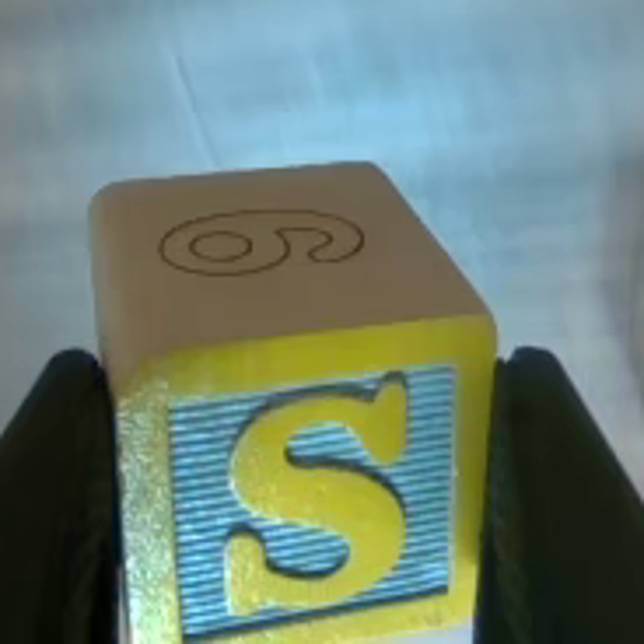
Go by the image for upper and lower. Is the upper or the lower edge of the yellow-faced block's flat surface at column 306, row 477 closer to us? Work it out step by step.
Normal (right, down, forward): x=0.19, y=0.41, z=-0.89
Result: Upper.

